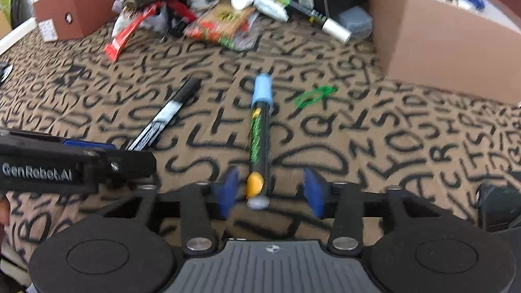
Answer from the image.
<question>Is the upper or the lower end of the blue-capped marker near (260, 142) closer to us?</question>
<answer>lower</answer>
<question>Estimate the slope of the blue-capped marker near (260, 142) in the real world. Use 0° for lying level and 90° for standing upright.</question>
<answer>3 degrees</answer>
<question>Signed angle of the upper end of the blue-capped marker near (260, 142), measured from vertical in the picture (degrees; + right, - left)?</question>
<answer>2</answer>
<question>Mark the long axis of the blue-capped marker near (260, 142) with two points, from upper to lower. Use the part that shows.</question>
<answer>(263, 73) and (257, 209)</answer>
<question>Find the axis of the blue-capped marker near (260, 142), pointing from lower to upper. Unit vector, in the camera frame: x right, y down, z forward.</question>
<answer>(0.03, -0.80, 0.60)</answer>
